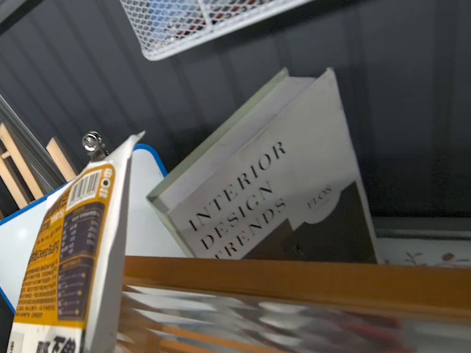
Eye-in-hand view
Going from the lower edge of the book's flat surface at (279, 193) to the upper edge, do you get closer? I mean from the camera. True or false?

True.

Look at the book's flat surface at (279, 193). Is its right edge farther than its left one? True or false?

True.

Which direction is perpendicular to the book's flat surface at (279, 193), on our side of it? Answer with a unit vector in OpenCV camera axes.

[0.61, 0.31, -0.73]

